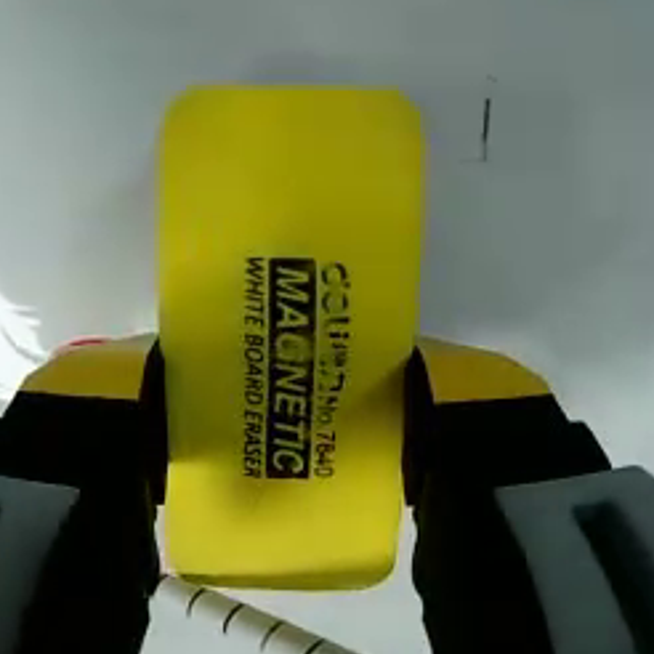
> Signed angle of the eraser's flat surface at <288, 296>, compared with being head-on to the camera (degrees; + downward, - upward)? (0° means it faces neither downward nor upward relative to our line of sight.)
9
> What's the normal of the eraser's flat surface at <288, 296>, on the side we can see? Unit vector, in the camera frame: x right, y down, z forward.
(0.06, 0.21, -0.98)
